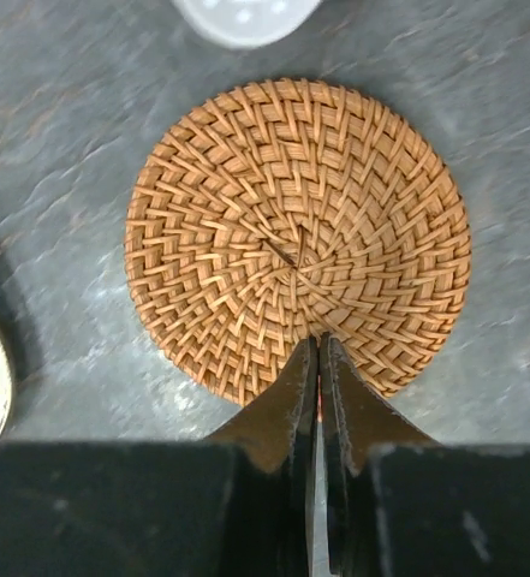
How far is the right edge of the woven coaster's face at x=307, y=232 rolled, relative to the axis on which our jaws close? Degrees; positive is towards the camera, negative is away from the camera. 2
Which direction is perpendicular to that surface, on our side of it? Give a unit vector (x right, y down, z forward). [-0.15, 0.19, -0.97]
